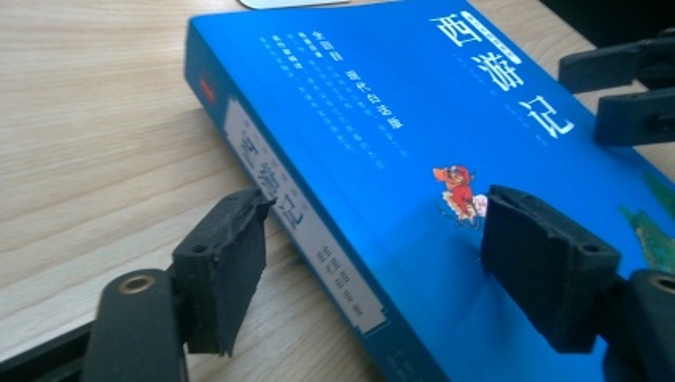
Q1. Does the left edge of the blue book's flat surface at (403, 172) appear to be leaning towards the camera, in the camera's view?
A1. Yes.

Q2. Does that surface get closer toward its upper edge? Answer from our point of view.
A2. No.

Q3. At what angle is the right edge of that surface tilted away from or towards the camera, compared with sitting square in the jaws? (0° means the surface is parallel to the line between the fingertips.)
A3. 18° away.

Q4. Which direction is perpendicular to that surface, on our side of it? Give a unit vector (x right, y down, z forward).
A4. [0.31, -0.52, -0.79]

